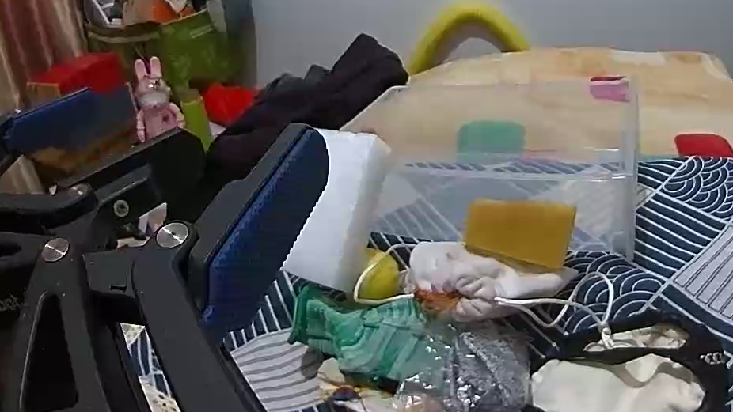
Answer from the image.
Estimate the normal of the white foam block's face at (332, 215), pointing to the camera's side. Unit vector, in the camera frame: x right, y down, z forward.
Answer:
[-0.46, -0.26, -0.85]
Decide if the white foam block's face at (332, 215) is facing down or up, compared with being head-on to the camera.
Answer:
up
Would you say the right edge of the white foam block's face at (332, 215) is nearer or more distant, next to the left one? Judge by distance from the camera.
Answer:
nearer
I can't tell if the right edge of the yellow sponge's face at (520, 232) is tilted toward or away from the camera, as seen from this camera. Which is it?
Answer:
toward
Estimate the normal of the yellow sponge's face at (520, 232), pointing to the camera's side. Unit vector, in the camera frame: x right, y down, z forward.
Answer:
[-0.49, -0.07, -0.87]
